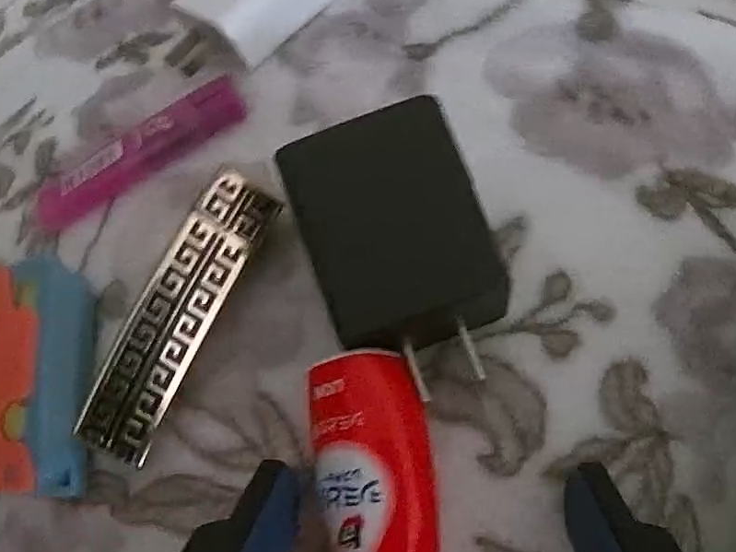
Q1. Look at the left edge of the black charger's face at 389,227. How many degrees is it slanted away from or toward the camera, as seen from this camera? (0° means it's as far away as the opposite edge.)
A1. Away from the camera by 6 degrees

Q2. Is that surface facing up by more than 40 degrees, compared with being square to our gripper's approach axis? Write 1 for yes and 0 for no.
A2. 0

